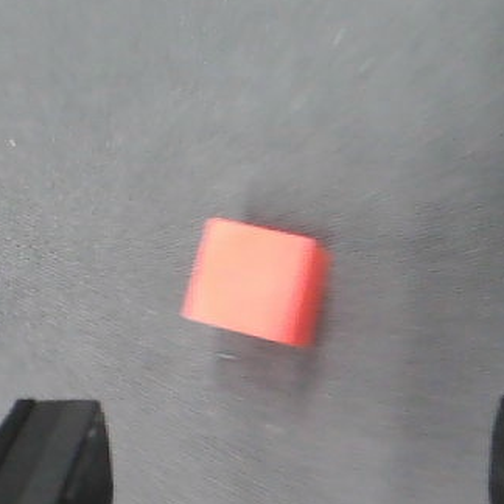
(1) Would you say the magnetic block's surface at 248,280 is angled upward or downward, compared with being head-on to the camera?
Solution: up
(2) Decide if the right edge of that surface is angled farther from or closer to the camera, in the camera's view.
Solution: closer
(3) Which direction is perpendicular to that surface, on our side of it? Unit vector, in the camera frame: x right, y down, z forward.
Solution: x=-0.29, y=-0.22, z=-0.93
